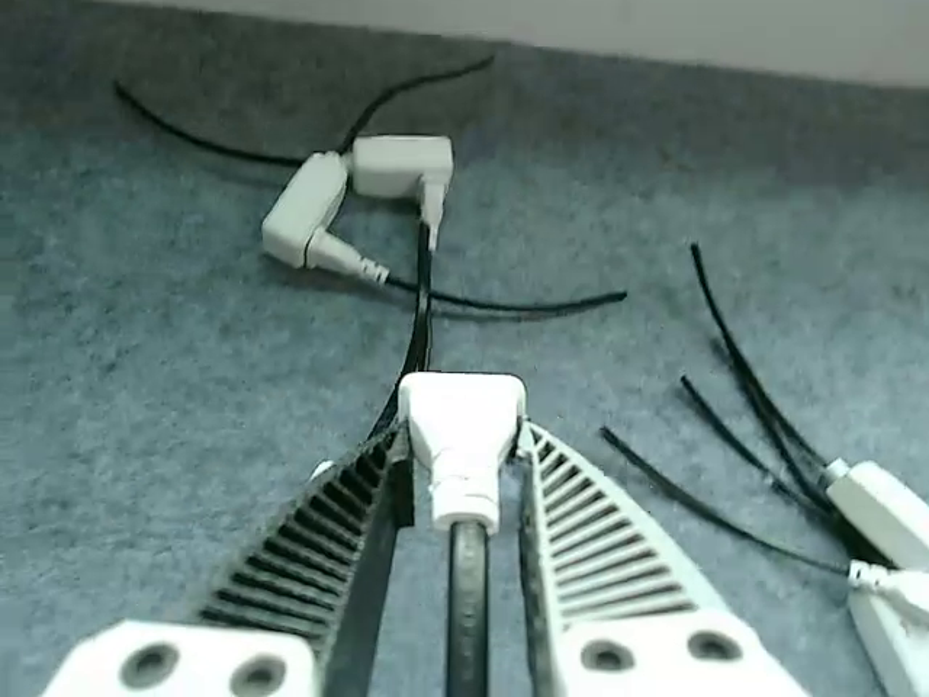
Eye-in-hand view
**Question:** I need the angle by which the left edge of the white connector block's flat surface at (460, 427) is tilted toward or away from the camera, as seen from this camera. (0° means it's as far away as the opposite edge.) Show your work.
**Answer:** Normal (right, down, forward): (0.01, -0.76, -0.65)
Result: 0°.

